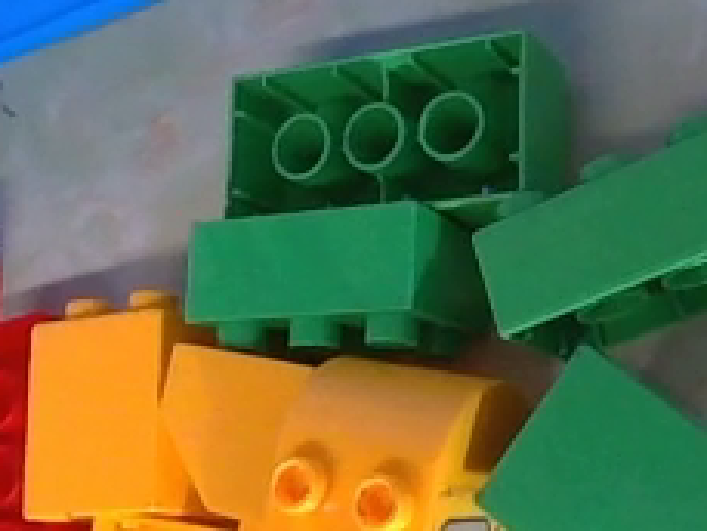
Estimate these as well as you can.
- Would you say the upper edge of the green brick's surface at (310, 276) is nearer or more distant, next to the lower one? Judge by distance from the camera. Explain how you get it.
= Normal (right, down, forward): (-0.52, -0.21, -0.82)
Result: More distant.
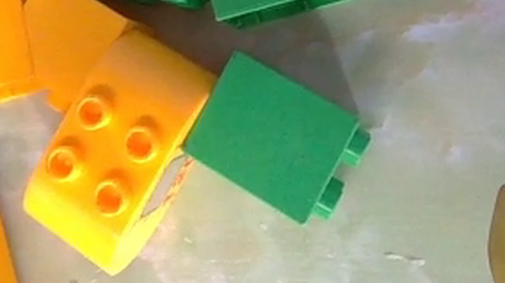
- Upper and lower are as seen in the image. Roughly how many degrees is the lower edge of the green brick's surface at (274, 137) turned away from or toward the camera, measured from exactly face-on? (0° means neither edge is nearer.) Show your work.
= Normal (right, down, forward): (-0.15, 0.06, -0.99)
Result: 3° away from the camera.
